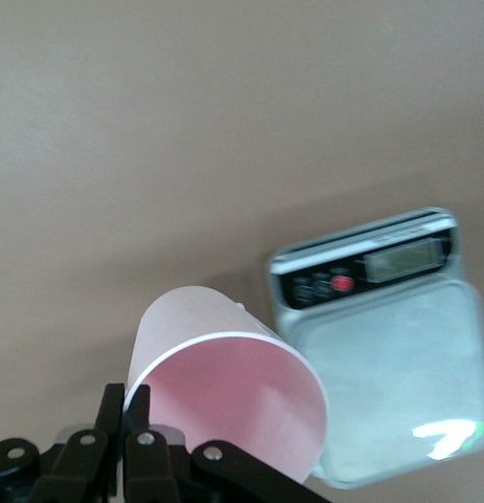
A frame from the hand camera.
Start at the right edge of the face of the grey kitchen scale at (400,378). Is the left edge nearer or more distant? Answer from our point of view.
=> nearer
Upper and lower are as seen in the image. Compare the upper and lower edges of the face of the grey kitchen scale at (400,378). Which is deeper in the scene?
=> the lower edge
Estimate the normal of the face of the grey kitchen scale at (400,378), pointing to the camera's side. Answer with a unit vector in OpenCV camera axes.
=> (0.24, 0.15, -0.96)
